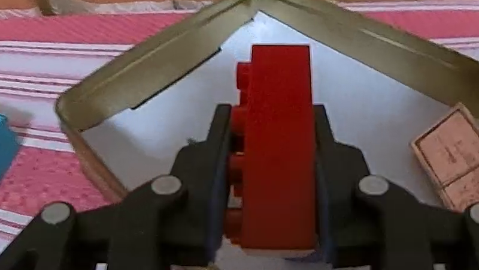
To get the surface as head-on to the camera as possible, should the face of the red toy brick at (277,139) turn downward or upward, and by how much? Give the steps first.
Normal (right, down, forward): x=-0.06, y=-0.36, z=-0.93
Result: Turn it 21 deg downward
